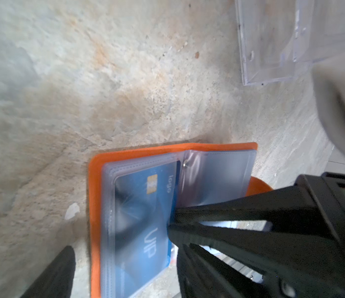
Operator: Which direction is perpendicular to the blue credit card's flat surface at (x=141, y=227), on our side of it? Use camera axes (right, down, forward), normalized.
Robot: (0.75, 0.21, -0.63)
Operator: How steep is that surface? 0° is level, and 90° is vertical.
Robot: 2 degrees
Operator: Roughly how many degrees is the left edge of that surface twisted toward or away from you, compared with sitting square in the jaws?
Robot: 33 degrees toward
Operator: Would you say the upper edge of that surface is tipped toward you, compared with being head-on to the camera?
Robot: Yes
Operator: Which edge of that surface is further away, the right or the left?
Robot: Right
